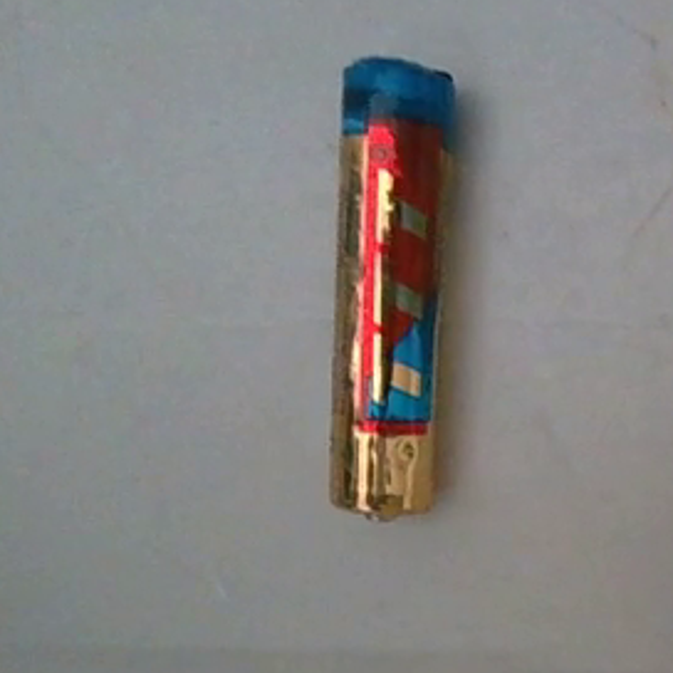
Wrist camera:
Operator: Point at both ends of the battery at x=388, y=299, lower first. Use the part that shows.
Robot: x=379, y=518 and x=400, y=59
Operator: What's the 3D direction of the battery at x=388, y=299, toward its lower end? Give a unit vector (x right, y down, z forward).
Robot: [-0.07, 1.00, 0.05]
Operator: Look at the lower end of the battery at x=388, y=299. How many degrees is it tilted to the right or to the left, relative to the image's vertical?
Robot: left by 3°
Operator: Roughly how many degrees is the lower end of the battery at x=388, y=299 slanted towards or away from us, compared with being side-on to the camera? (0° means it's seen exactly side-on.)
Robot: away by 1°
